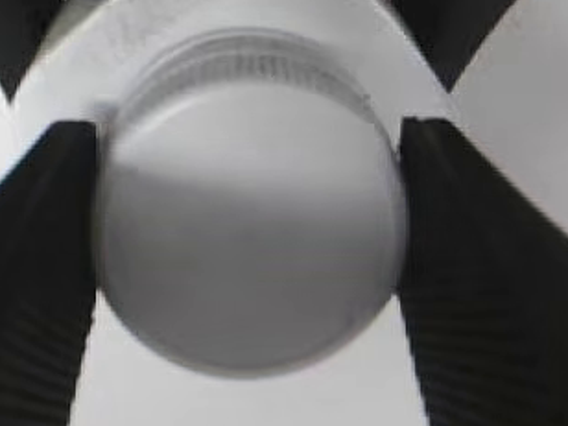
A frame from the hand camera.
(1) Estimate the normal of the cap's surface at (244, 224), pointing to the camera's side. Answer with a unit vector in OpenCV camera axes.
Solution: (0.07, 0.40, -0.91)
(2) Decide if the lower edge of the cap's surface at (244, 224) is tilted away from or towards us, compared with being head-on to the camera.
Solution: Away.
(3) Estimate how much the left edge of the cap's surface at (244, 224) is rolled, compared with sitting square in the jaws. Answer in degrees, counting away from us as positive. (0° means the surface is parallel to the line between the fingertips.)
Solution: -1
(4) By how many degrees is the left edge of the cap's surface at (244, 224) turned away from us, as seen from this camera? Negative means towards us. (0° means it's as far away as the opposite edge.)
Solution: -2
